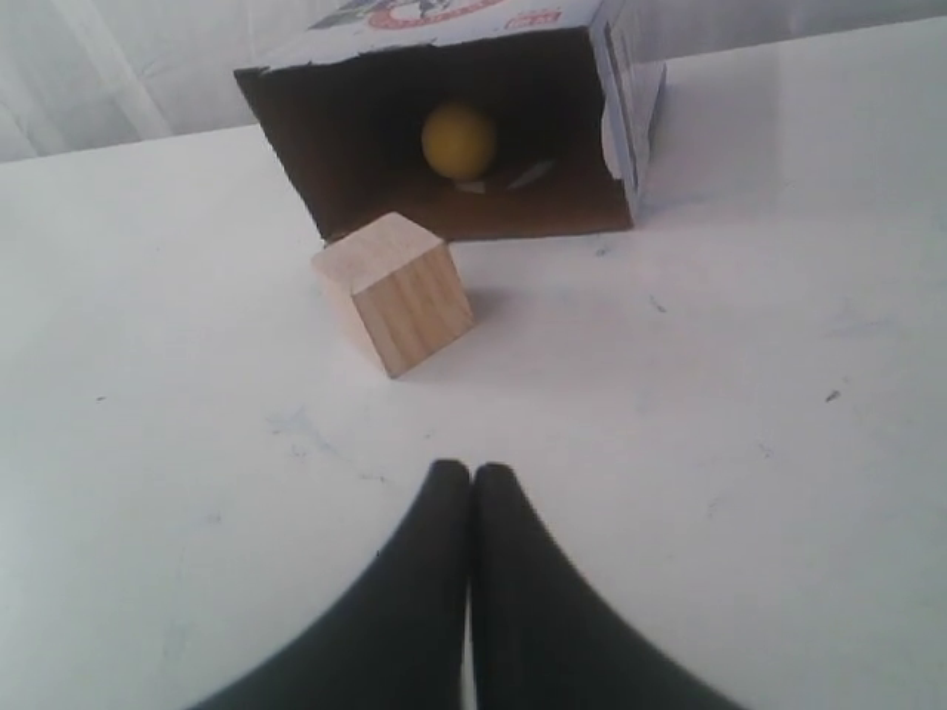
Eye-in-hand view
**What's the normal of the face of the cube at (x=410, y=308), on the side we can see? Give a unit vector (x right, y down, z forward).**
[0.55, 0.43, -0.72]

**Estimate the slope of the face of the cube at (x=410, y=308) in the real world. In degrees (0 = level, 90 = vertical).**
89 degrees

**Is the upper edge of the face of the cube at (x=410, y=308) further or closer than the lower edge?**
Closer

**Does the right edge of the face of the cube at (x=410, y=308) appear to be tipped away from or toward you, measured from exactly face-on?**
Away from me

